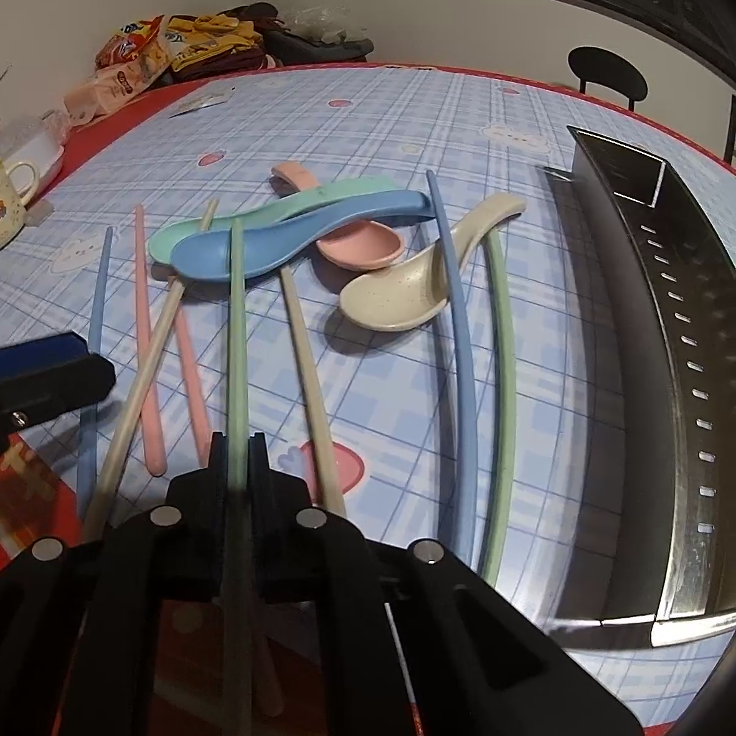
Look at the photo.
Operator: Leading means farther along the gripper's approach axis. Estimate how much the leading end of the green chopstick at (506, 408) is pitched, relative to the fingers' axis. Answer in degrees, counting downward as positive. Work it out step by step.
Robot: Ends: upper (490, 230); lower (484, 585)
Axis, lower to upper (right, down, forward): [0.18, -0.82, 0.55]
Fingers: [-0.33, -0.31, 0.89]
Result: -42
